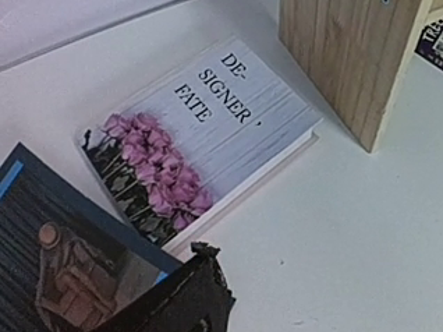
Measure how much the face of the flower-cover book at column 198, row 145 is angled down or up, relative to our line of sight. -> up by 29°
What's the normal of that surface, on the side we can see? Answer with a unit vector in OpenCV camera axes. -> x=-0.11, y=-0.45, z=-0.89
